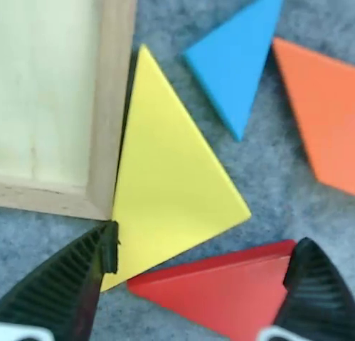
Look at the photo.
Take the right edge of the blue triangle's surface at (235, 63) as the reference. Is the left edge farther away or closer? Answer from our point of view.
Closer
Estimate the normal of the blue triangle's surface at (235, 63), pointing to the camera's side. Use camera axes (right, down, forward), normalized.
[0.08, 0.38, -0.92]
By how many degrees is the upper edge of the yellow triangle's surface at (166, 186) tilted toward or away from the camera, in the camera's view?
Toward by 24°
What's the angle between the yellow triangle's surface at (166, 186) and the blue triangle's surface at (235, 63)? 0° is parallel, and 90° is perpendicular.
8°
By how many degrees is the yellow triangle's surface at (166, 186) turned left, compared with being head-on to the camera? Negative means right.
6
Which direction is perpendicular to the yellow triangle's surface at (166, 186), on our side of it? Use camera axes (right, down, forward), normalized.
[-0.06, 0.37, -0.93]
